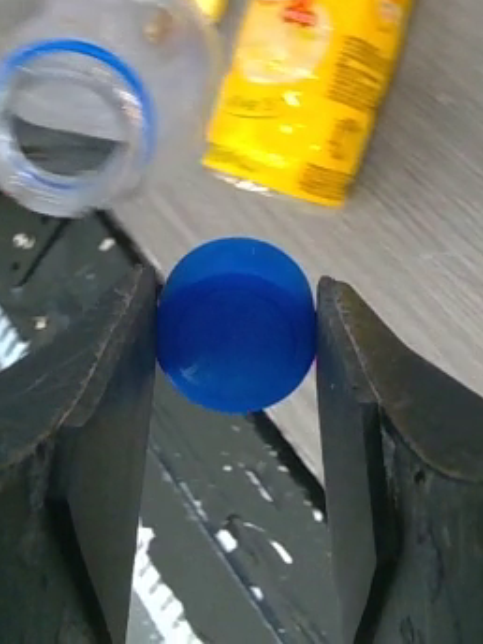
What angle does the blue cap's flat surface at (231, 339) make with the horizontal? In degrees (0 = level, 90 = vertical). 39 deg.
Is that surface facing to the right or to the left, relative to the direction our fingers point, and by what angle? 1 deg to the right.
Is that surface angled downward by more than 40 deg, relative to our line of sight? No.
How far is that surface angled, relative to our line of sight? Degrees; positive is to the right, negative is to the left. -1
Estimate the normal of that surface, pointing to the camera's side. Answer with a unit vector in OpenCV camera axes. x=0.00, y=0.35, z=-0.94
